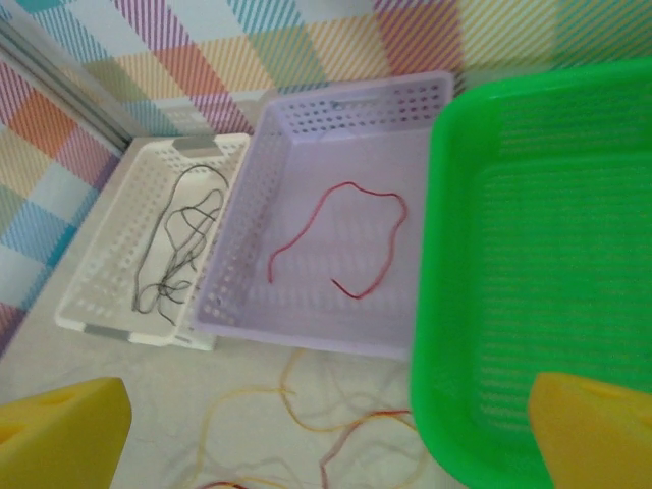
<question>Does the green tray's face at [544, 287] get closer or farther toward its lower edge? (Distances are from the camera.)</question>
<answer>Closer.</answer>
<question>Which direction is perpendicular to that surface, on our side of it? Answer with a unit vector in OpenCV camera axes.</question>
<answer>(-0.35, -0.46, -0.82)</answer>
